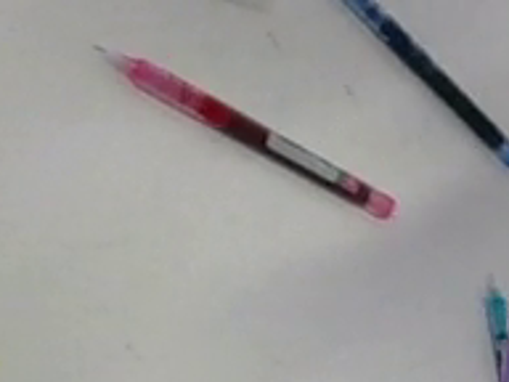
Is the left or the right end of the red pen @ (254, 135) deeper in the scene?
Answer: The right end.
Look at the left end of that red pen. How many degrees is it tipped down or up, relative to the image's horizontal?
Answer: 29 degrees up.
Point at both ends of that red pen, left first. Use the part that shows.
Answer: (98, 49) and (393, 211)
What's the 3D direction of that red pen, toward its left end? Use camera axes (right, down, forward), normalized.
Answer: x=-0.87, y=-0.40, z=-0.29
